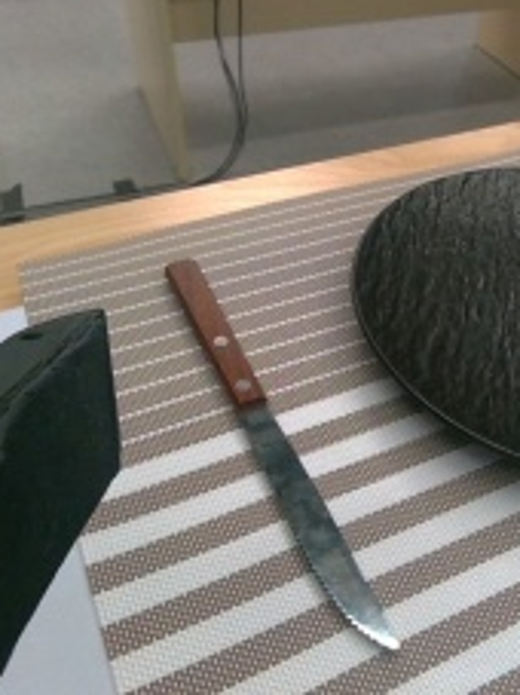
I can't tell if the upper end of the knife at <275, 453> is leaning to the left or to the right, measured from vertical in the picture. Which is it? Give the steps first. Ends: upper <177, 260>; lower <379, 659>
Result: Left.
